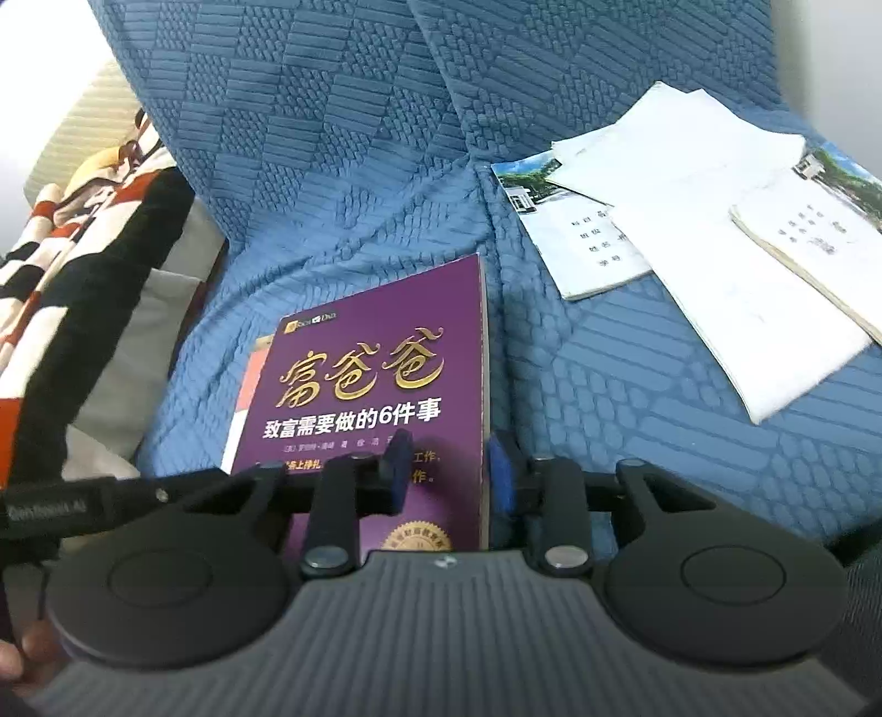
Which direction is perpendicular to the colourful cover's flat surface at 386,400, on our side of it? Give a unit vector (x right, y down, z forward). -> [-0.41, -0.58, -0.71]
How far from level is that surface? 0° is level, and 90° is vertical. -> 4 degrees
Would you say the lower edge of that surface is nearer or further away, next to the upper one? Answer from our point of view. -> Nearer
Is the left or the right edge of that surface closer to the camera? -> Right
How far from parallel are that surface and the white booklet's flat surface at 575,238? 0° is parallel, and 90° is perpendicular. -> 3 degrees
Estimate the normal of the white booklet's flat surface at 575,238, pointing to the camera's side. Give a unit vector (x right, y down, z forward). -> [-0.36, -0.57, -0.74]
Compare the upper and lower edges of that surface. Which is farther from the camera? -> Upper
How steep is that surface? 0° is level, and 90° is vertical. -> 4 degrees
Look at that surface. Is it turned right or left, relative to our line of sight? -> Left
